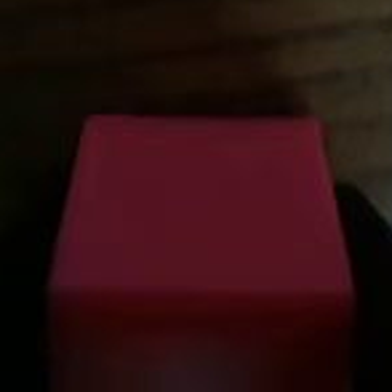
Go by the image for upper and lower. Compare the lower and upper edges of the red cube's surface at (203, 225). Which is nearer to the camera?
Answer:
lower
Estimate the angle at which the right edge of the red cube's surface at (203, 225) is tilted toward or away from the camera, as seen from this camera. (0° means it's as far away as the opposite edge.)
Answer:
away by 4°
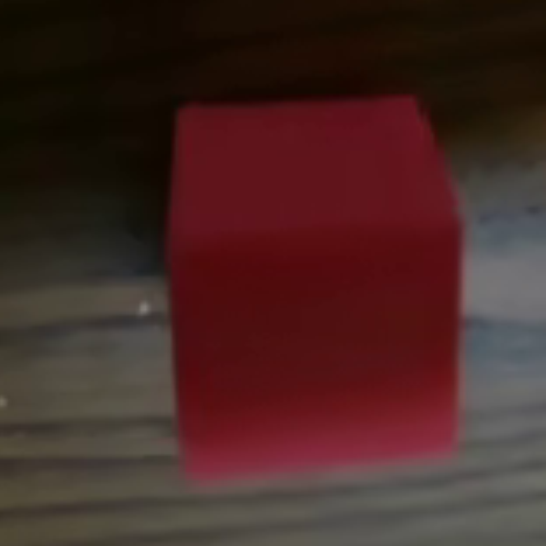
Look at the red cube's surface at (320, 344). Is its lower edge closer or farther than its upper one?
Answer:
farther
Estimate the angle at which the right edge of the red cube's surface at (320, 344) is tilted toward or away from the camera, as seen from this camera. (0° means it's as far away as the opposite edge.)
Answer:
away by 6°
